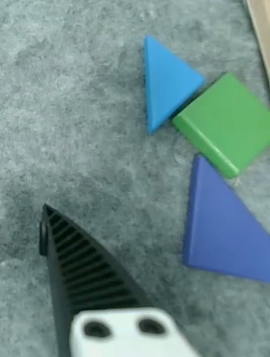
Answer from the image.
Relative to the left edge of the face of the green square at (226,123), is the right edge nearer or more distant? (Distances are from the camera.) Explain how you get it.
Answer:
Normal (right, down, forward): [0.29, -0.26, -0.92]
Result: More distant.
